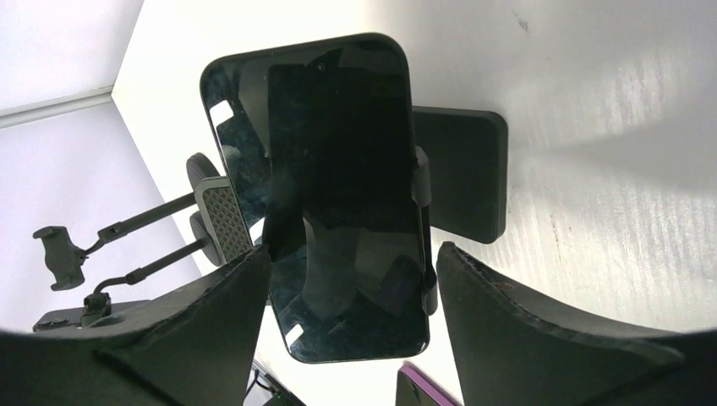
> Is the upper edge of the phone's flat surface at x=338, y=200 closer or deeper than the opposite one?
closer
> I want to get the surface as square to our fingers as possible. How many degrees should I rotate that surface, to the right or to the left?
turn it right by 4°
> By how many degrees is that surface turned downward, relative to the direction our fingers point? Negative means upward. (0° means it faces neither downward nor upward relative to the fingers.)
-27
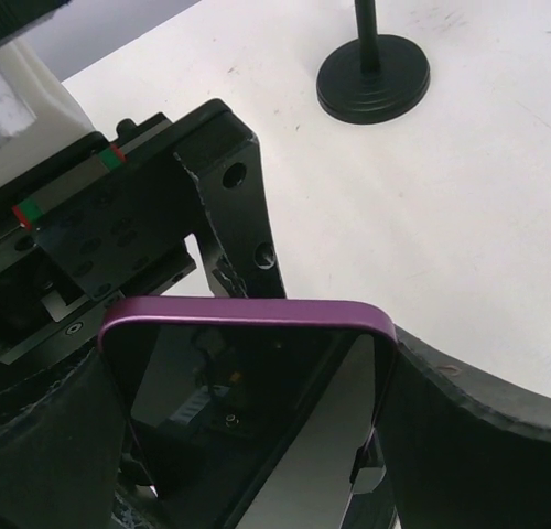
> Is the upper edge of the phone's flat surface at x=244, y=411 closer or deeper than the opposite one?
closer
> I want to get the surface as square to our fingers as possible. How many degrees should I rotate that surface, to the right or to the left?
turn it right by 3°
